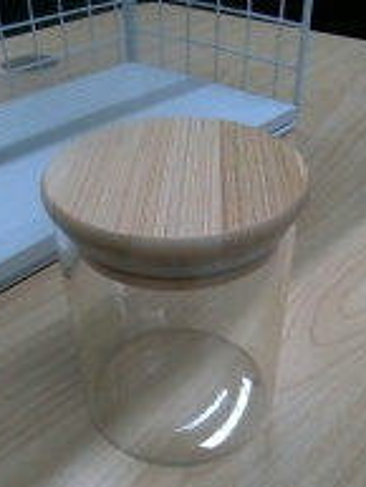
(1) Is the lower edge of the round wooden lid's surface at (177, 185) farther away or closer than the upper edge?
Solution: Closer.
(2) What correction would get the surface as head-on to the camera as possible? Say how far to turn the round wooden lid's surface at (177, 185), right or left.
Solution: Turn it 1 degree right.
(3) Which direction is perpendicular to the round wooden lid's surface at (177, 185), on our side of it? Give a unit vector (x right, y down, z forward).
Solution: (0.00, -0.83, -0.56)
